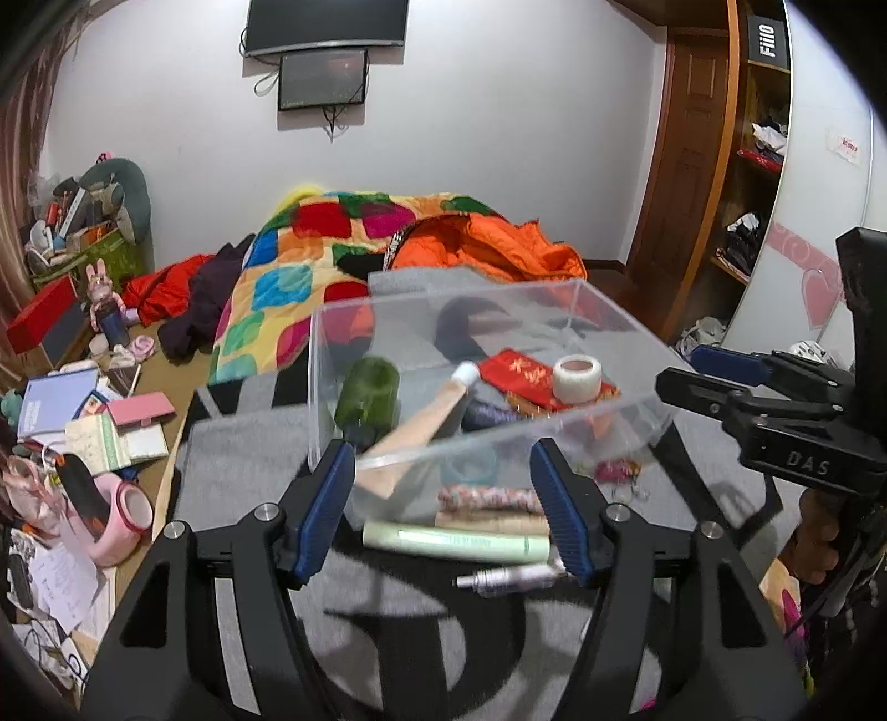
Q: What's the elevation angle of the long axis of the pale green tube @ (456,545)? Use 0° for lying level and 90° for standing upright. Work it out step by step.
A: Ends: left (362,532); right (550,550)
Axis, right to left (right, down, forward): (-0.99, -0.10, 0.06)
Up: (0.04, -0.81, -0.59)
Result: 0°
